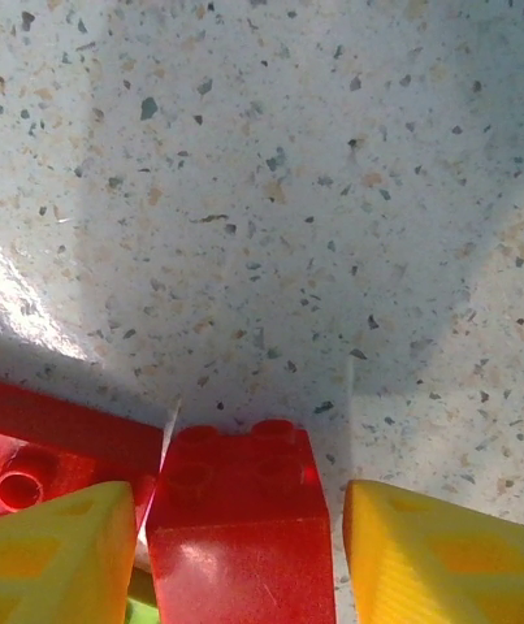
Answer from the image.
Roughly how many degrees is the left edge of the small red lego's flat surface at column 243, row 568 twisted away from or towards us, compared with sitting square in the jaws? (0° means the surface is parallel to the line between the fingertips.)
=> 0°.
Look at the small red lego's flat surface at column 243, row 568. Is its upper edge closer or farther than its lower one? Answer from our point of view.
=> Closer.
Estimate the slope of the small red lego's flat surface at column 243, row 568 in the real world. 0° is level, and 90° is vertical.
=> 2°.
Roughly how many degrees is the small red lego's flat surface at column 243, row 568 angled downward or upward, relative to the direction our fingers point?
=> Up by 15°.
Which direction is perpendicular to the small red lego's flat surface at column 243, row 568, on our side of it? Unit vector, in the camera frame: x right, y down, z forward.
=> [0.05, 0.18, -0.98]
